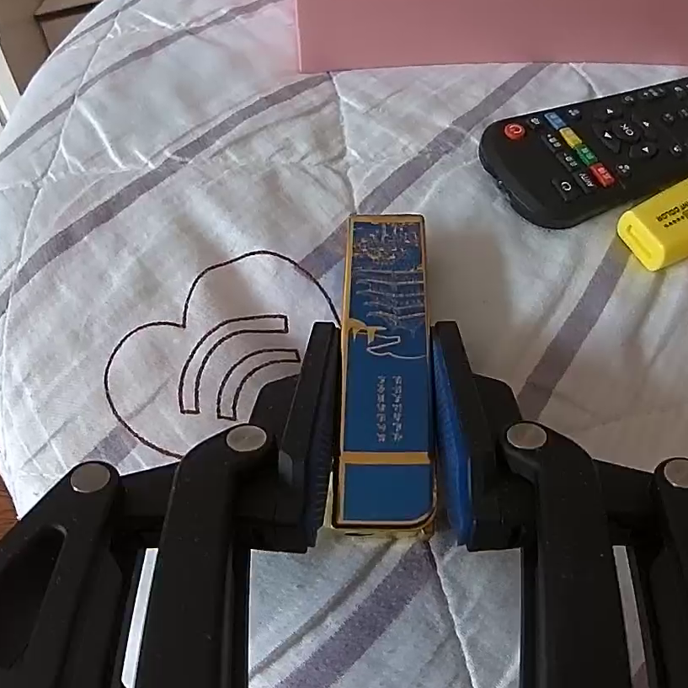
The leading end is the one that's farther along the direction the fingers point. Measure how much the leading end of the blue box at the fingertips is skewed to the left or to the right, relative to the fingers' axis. 1° left
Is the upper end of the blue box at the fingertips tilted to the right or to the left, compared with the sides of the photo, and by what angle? 2° left
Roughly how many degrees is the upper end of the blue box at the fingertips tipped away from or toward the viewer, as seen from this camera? 29° away
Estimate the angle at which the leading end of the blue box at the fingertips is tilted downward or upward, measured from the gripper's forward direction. 30° up
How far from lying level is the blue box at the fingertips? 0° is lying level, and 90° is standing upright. 3°
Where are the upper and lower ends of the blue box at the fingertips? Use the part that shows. (378, 215) and (389, 531)
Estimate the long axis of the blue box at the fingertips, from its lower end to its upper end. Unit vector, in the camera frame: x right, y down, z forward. (0.02, -0.87, 0.49)
